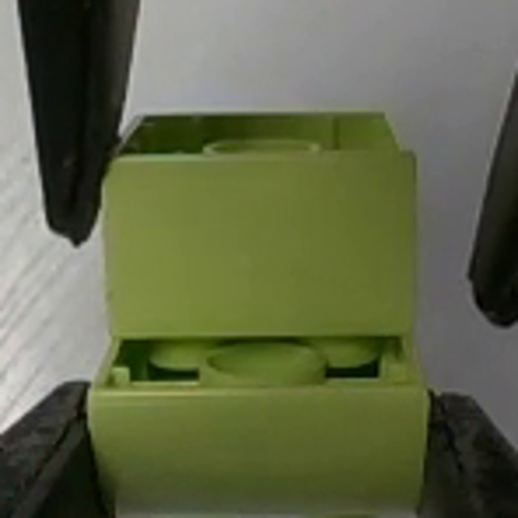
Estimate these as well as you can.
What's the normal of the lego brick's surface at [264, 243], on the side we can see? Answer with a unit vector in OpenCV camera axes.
x=0.00, y=0.20, z=-0.98

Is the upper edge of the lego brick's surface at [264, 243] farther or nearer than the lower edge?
Nearer

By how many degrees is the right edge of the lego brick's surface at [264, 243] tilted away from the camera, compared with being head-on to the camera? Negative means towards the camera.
0

